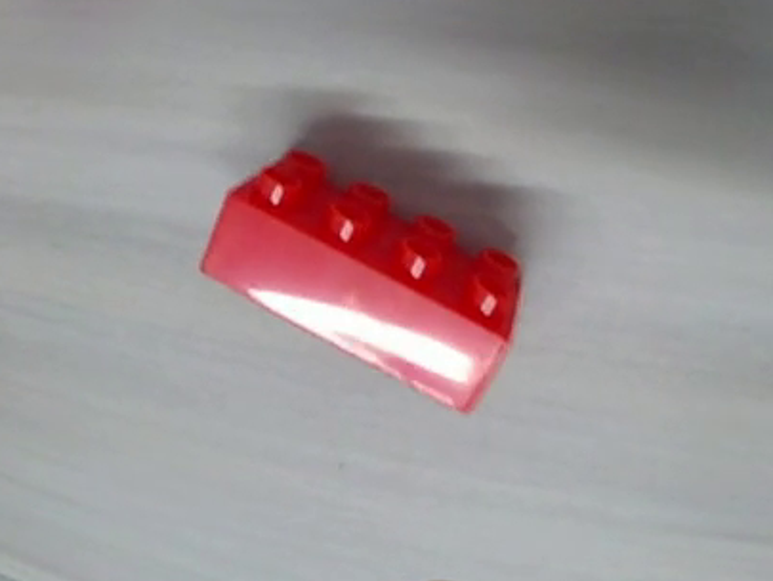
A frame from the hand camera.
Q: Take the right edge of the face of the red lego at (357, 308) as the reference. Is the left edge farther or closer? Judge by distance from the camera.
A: Farther
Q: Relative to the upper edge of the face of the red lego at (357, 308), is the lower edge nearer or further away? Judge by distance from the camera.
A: Further away
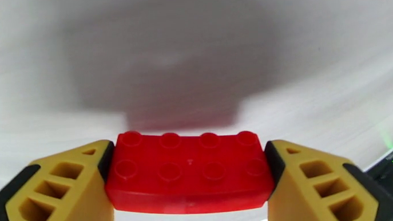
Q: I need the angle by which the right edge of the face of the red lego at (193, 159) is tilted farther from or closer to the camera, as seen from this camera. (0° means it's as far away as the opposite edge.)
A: Farther by 4 degrees
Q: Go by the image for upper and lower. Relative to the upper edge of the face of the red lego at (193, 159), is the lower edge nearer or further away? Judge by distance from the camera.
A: Nearer
